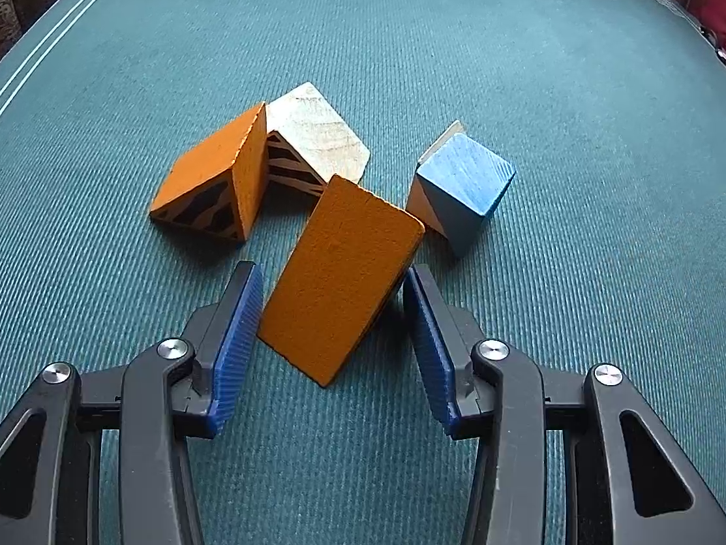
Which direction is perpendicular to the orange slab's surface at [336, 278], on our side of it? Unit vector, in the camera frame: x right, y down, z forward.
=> (-0.35, 0.21, -0.91)
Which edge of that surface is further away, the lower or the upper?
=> Lower
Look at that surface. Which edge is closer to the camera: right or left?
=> Right
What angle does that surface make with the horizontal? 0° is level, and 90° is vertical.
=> 46 degrees
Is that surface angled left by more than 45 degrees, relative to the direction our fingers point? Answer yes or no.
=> No
